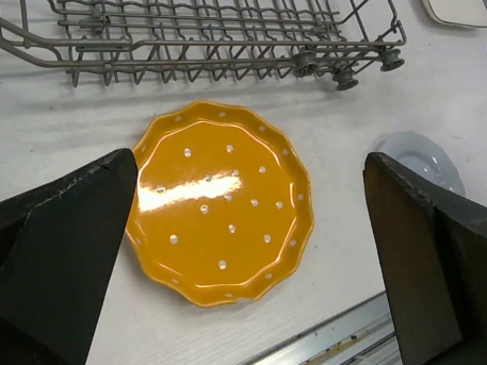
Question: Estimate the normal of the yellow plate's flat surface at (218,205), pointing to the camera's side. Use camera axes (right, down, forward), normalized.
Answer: (0.39, -0.23, -0.89)

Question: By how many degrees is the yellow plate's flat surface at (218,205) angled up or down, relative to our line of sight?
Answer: 11° up

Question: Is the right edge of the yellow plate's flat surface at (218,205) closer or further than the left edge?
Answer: Further

